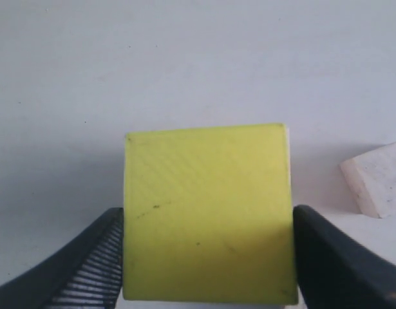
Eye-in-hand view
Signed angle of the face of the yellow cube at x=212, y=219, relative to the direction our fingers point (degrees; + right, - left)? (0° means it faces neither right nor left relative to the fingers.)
-9

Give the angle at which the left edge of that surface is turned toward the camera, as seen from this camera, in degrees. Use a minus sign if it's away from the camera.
-6

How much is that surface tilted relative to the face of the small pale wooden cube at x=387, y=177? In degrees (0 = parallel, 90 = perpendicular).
5°.

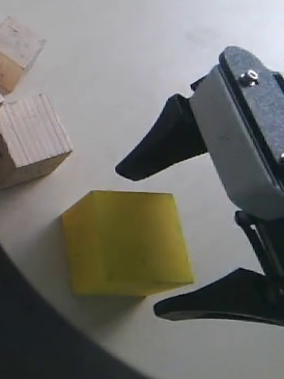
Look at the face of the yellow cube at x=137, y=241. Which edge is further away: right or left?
Right.

